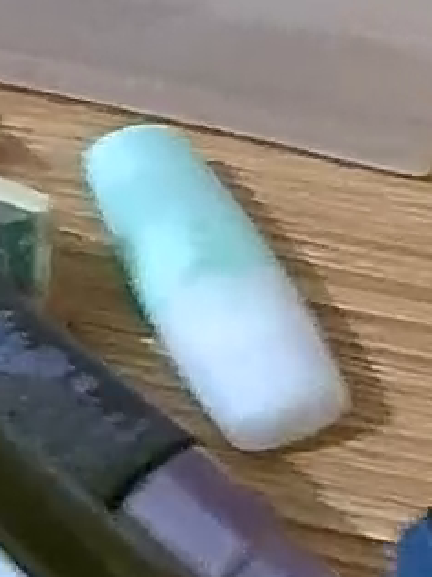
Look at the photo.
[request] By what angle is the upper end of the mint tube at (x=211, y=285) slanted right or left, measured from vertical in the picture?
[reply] 30 degrees left.
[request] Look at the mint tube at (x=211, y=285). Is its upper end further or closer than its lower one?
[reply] Further.
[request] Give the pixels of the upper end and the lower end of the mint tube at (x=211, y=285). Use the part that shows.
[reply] (x=117, y=124) and (x=303, y=446)
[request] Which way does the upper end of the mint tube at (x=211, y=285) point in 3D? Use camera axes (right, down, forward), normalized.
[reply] [-0.40, -0.68, 0.61]
